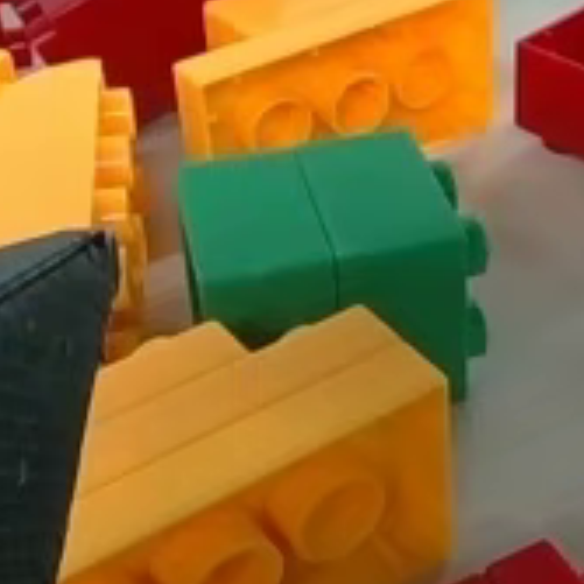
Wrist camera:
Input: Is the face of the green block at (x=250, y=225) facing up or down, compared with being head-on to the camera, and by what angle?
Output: 56 deg up.
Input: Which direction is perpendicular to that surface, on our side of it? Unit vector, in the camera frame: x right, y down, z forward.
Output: x=-0.10, y=-0.80, z=-0.59
